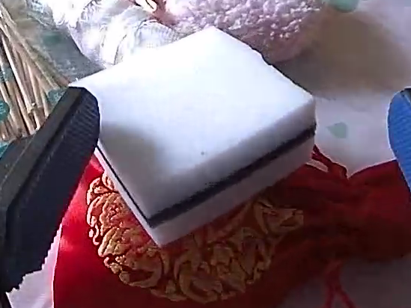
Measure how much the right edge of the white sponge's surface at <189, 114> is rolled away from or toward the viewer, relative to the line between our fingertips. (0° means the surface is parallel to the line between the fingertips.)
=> 1° toward the viewer
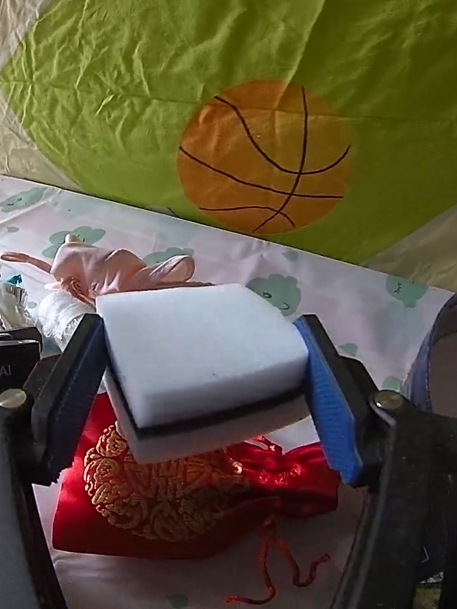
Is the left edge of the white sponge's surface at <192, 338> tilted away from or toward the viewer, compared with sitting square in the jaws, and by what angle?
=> 3° toward the viewer
